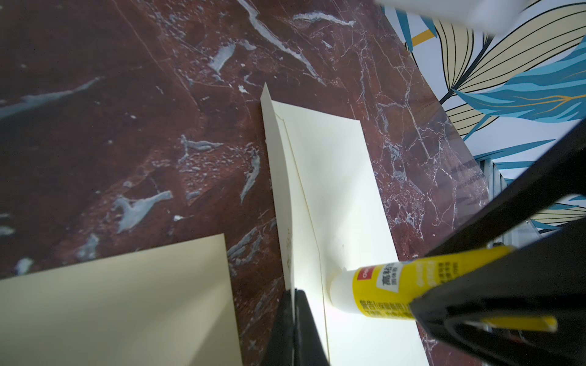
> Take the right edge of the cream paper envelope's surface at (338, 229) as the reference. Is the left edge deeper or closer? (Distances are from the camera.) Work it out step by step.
Normal (right, down, forward): (0.53, -0.31, -0.79)
Result: Closer
